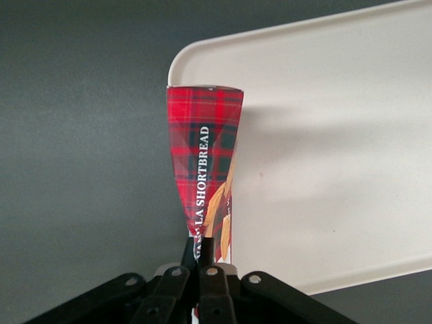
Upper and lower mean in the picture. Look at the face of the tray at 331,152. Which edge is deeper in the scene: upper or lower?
Lower
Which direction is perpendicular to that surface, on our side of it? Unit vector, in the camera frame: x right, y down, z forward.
[0.04, 0.16, -0.99]
